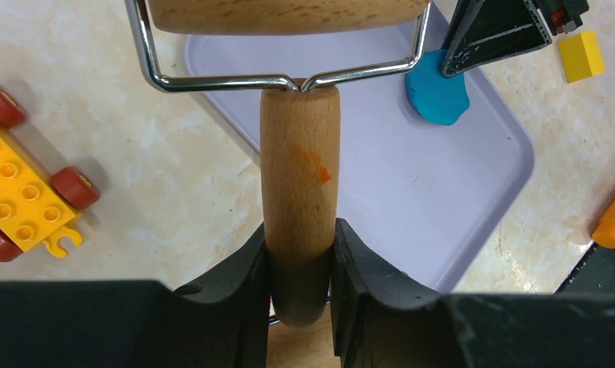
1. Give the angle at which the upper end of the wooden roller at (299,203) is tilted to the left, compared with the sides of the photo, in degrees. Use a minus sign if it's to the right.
-2
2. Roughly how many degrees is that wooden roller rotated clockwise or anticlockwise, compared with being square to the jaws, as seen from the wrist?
Clockwise by 2 degrees.
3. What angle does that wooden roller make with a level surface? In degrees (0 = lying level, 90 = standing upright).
26 degrees.
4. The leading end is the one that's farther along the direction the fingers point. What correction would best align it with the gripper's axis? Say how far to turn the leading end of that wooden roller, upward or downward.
Turn it downward by 64 degrees.
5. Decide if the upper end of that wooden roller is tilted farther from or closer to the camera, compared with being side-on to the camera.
Closer to the camera.
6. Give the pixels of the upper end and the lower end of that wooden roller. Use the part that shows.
(303,86) and (295,326)
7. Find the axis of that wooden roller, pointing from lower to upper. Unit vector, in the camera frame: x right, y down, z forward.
[0.04, -0.91, -0.40]
